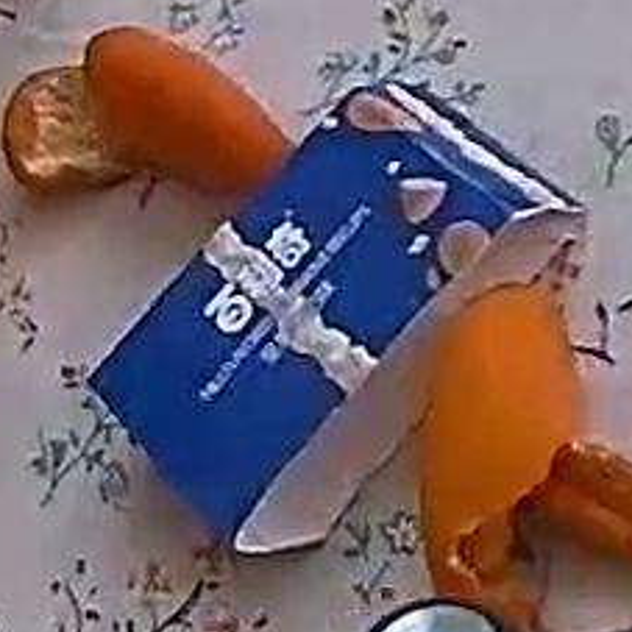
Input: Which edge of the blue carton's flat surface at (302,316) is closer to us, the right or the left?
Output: the right edge
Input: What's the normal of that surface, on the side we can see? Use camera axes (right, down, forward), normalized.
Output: x=-0.43, y=-0.47, z=-0.77
